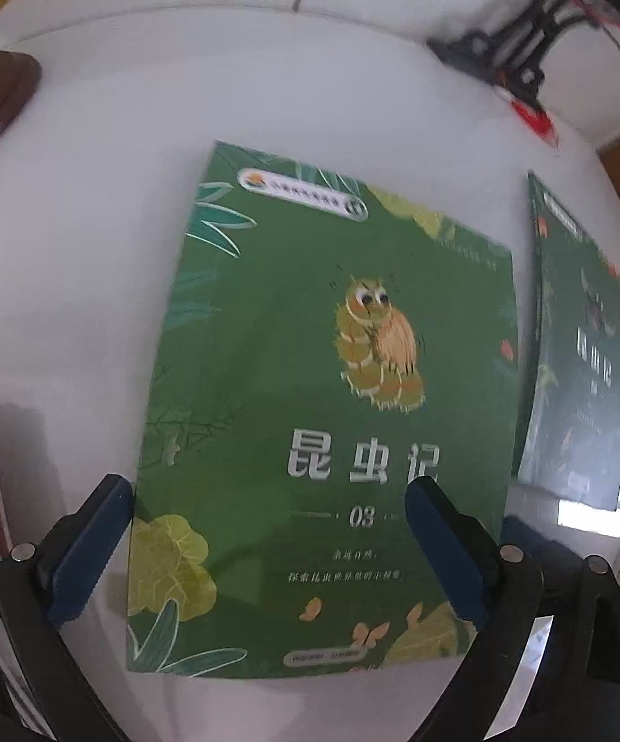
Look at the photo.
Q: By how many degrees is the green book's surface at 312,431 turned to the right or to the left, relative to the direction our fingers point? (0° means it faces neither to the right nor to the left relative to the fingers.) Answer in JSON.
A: {"direction": "right", "degrees": 11}
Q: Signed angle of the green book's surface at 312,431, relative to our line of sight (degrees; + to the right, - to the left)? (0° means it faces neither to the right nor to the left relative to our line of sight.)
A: 19
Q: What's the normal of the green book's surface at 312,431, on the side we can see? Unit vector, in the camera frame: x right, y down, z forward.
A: [0.31, -0.14, -0.94]
